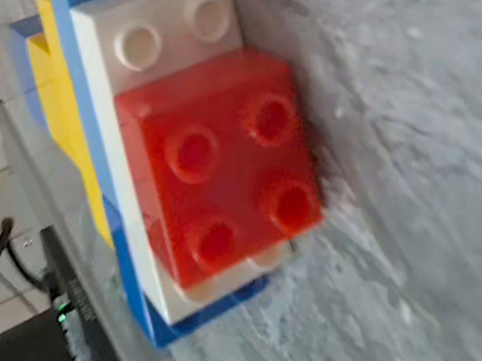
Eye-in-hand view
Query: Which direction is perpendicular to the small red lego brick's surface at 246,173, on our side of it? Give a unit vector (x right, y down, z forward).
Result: x=0.45, y=0.21, z=-0.87
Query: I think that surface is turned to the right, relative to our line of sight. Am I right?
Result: yes
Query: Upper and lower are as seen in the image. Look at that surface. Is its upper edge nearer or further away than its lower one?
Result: nearer
